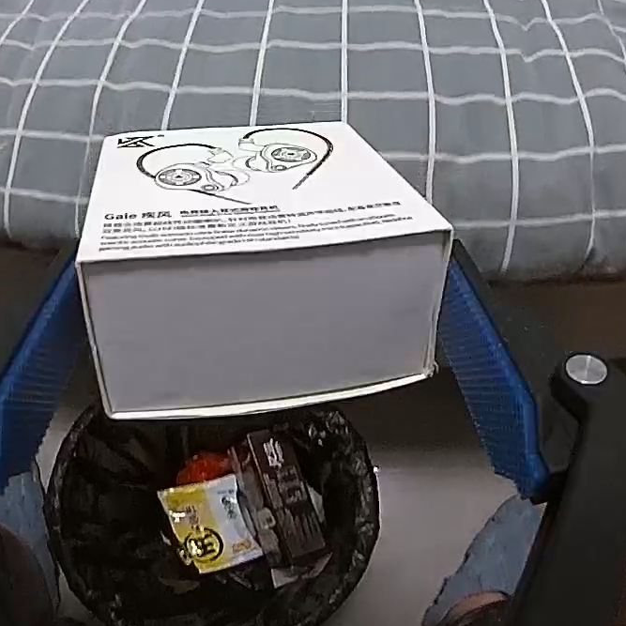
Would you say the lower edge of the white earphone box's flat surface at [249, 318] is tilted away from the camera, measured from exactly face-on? yep
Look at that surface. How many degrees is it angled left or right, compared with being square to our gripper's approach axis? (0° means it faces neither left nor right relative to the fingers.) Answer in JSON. {"direction": "right", "degrees": 8}
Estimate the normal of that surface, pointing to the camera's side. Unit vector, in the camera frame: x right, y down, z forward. [0.21, 0.51, -0.83]
